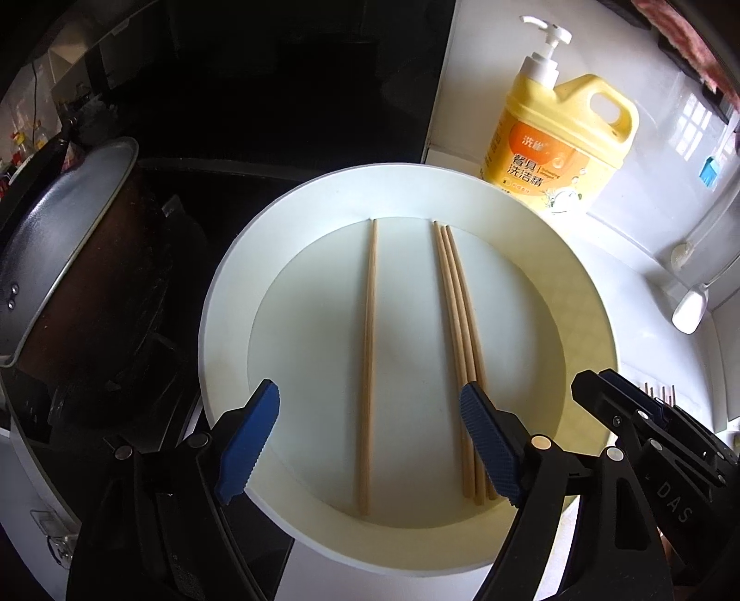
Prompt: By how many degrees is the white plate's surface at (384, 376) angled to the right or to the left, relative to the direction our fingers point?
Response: 6° right.

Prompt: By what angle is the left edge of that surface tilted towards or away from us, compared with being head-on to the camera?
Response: 8° towards.

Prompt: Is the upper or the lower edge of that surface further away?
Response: Upper.

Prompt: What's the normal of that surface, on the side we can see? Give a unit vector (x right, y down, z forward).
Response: [0.09, -0.49, -0.87]

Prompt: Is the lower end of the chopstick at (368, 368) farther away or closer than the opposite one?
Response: Closer.

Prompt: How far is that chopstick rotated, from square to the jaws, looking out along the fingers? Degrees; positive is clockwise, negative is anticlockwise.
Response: 3

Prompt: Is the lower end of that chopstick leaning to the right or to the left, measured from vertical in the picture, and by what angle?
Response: 2° left.

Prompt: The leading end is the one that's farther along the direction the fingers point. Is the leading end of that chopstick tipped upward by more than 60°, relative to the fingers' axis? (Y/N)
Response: N

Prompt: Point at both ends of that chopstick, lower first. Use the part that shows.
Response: (362, 515) and (374, 219)

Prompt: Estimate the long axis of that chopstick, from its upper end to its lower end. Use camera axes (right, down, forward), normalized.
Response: [-0.04, 0.87, -0.50]

